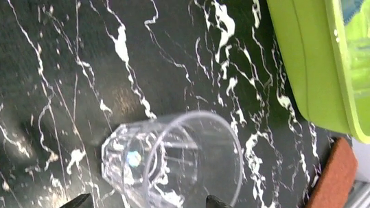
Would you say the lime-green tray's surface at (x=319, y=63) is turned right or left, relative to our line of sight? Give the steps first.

Normal (right, down, forward): [-0.80, 0.53, -0.29]
Result: left

